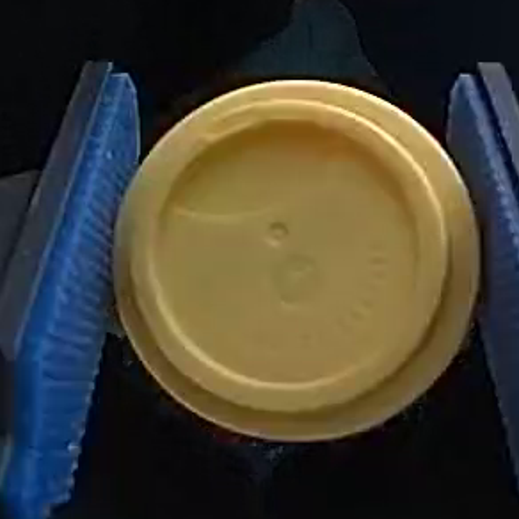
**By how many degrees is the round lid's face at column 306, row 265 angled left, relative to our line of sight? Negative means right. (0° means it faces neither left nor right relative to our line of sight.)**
6

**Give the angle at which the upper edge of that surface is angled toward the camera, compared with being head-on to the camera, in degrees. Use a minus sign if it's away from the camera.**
-3

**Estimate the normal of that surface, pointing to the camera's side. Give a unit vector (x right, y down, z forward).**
(-0.15, -0.06, -0.99)

